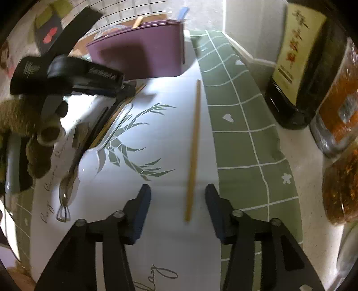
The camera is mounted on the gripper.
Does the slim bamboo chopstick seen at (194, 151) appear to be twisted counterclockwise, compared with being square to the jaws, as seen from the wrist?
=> Nope.
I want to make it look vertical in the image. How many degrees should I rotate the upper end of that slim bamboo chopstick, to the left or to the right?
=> Turn it 5 degrees to the left.
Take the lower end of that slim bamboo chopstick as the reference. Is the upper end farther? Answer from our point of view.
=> Yep.
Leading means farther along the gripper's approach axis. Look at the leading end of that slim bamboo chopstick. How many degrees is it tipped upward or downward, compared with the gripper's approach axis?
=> 46 degrees upward.
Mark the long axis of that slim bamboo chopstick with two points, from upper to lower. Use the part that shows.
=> (199, 79) and (186, 222)
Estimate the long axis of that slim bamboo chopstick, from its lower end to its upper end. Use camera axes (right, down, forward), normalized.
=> (0.13, -0.84, 0.52)
